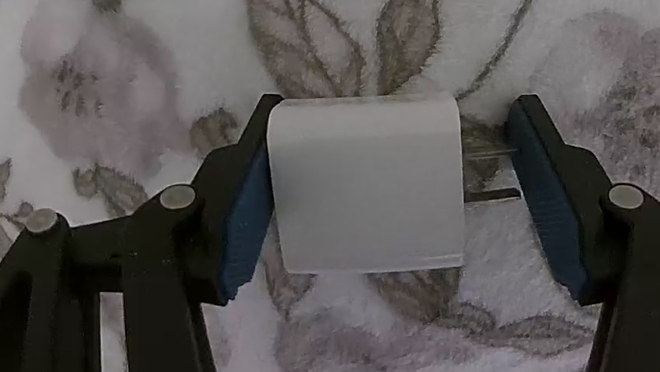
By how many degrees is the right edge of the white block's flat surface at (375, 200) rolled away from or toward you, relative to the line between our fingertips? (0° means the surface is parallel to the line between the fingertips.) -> 1 degree toward me
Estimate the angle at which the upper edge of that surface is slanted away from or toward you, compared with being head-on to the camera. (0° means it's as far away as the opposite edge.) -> 25 degrees toward me
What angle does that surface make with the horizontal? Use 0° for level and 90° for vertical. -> 8 degrees
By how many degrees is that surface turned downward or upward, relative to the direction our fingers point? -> 16 degrees upward
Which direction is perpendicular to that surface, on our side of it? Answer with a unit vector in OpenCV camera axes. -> [-0.13, 0.39, -0.91]
